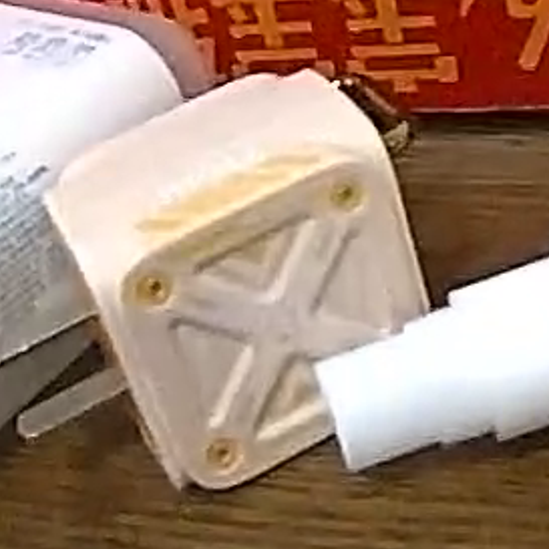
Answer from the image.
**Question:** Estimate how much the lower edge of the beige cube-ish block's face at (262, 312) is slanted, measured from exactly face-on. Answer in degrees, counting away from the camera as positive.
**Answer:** 29

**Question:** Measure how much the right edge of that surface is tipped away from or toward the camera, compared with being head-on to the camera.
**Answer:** Away by 21 degrees

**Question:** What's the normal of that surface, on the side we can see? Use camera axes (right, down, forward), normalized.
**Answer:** x=0.33, y=0.43, z=-0.84

